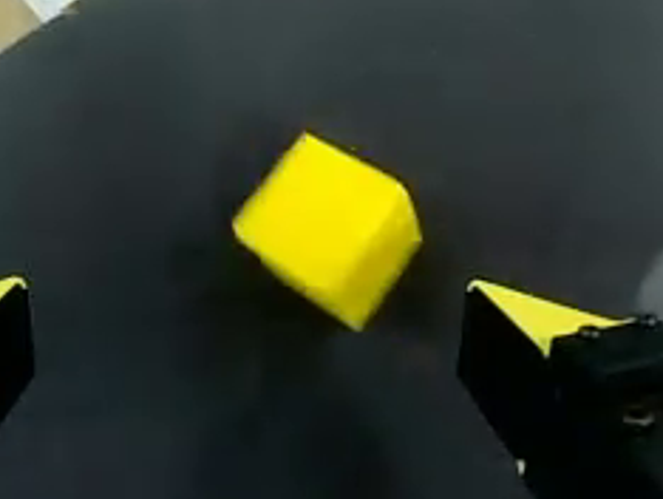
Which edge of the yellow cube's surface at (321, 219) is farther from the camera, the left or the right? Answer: the left edge
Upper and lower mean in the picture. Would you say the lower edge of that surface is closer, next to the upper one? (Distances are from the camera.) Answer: yes
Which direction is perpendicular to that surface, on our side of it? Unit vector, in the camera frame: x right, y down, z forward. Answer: x=-0.19, y=-0.28, z=-0.94
